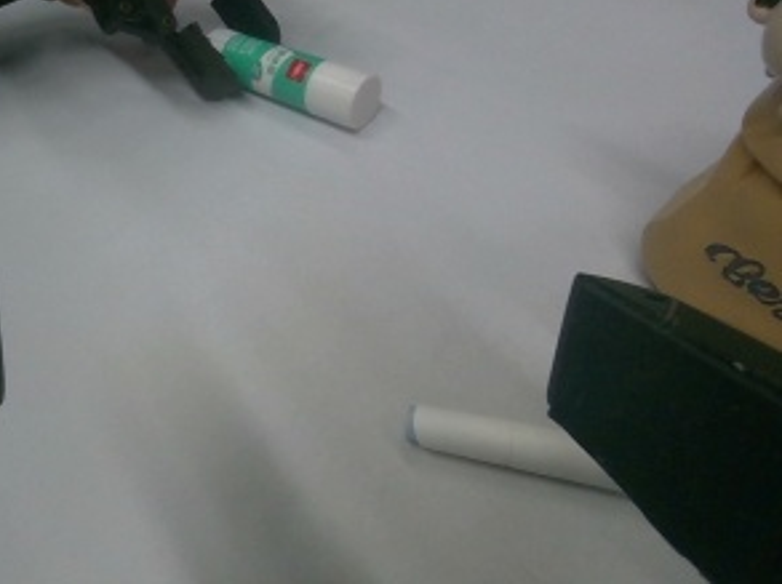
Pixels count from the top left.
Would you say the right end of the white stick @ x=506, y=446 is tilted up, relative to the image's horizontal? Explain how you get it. Ends: right x=622, y=474; left x=407, y=421
Result: No.
